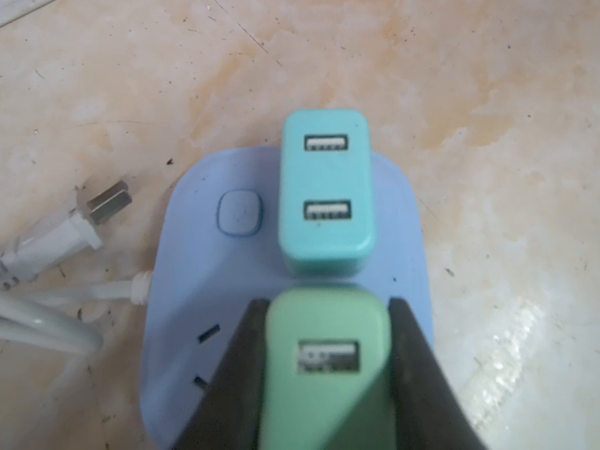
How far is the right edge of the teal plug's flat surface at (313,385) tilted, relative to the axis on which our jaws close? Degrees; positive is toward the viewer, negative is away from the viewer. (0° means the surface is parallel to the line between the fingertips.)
0

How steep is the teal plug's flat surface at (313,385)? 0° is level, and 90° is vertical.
7°

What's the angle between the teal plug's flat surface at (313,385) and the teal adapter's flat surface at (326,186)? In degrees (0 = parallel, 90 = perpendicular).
8°

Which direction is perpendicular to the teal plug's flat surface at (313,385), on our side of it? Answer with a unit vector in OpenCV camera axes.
(-0.05, -0.07, -1.00)

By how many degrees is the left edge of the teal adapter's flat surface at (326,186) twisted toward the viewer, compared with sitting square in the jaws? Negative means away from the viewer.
3

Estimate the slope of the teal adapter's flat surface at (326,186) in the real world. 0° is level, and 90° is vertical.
3°

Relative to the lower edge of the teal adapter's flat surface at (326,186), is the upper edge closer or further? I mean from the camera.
further

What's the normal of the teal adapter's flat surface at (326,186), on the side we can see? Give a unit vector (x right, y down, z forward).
(-0.01, -0.21, -0.98)

